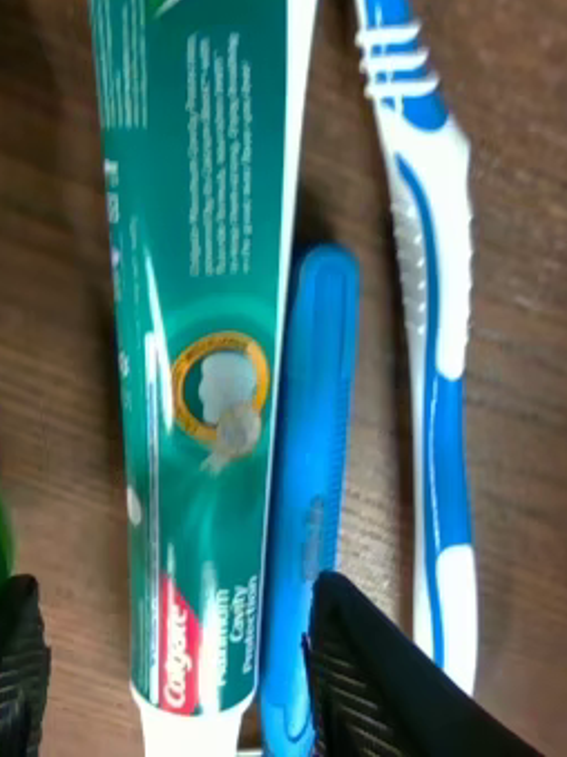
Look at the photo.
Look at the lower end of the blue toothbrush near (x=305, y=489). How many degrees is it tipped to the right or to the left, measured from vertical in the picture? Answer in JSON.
{"direction": "left", "degrees": 7}

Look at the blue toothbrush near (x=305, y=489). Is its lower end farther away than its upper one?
Yes.

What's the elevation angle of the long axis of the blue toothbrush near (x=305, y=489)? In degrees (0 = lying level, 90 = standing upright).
3°.

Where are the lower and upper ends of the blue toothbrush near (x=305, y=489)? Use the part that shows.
(x=271, y=755) and (x=335, y=246)

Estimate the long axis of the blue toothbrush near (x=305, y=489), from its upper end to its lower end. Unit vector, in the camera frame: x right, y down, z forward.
x=-0.10, y=0.95, z=0.30

